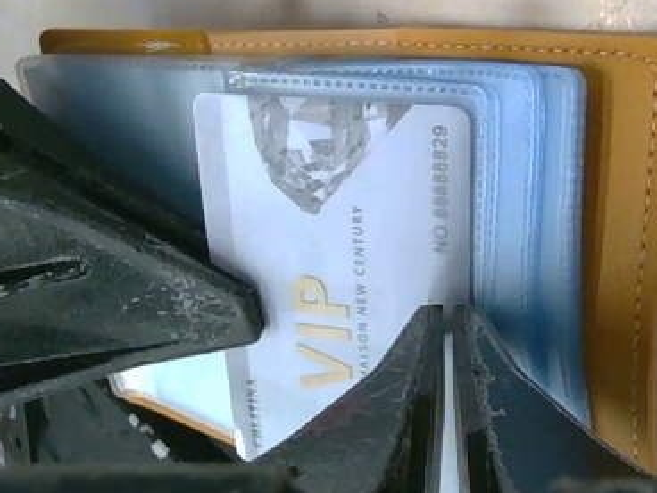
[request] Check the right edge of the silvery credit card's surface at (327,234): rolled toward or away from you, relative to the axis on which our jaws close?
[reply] Toward
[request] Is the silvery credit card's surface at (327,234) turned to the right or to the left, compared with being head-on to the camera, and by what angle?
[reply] 29° left
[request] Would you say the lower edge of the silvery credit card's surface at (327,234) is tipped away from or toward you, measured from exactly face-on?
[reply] Away
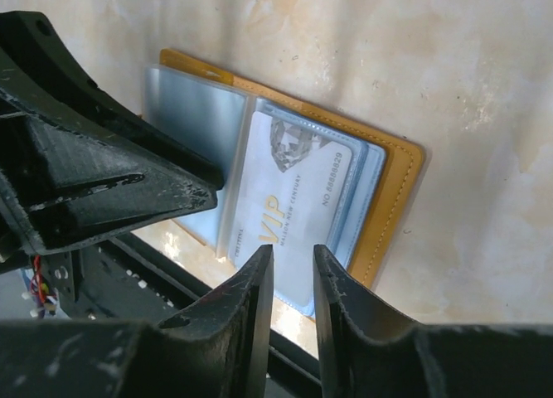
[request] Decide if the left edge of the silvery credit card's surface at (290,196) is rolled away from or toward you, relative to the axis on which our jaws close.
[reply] Away
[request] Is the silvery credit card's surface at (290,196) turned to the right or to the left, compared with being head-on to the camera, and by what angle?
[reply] 35° left
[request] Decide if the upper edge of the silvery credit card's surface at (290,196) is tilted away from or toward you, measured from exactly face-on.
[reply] Toward
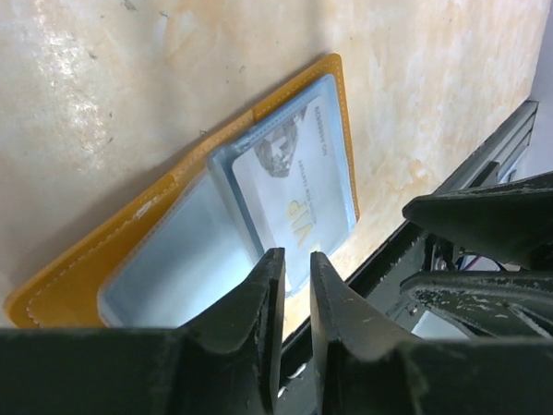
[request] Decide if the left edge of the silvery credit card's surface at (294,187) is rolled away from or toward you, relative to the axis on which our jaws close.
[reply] Toward
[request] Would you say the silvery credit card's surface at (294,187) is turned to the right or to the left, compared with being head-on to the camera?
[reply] Right
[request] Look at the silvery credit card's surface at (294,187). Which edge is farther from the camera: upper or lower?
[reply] Lower
